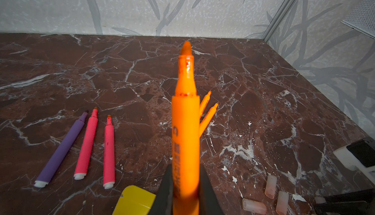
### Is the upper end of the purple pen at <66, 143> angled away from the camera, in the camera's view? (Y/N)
Y

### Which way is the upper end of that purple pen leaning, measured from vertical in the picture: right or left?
right

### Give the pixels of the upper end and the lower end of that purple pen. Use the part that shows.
<88, 110> and <37, 187>

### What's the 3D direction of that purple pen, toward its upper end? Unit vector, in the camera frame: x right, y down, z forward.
x=0.07, y=-0.80, z=0.60

